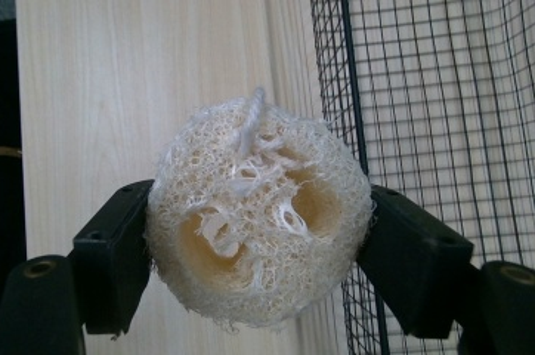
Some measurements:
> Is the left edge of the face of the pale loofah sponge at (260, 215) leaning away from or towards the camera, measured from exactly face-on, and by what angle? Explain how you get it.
Normal (right, down, forward): (0.13, 0.14, -0.98)
Result: towards by 6 degrees
